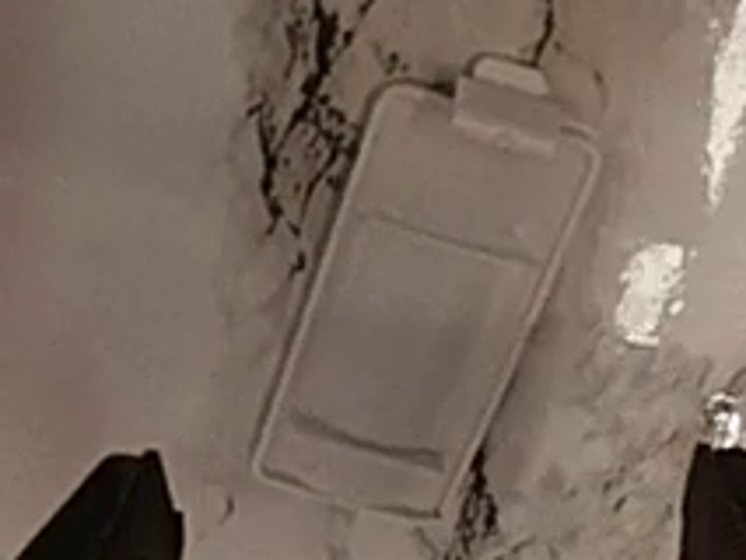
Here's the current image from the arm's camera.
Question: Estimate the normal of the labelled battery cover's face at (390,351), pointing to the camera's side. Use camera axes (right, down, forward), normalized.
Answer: (-0.08, 0.55, -0.83)

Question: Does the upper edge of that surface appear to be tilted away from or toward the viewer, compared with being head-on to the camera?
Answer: Toward

